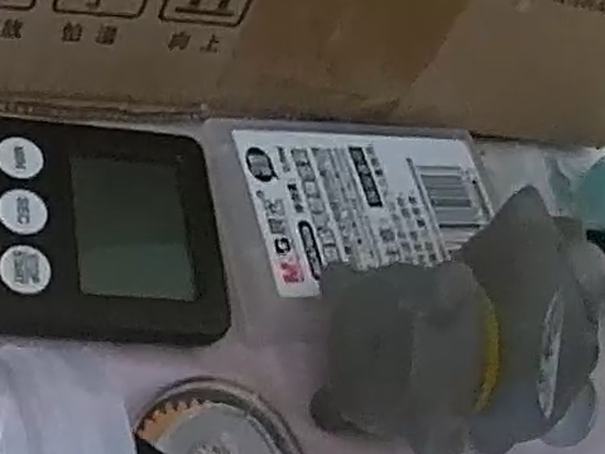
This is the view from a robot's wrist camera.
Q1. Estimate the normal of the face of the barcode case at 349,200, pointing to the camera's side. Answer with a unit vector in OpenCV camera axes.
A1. [0.45, -0.51, -0.73]

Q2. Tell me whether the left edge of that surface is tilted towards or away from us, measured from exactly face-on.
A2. towards

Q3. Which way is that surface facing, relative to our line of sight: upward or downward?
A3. up

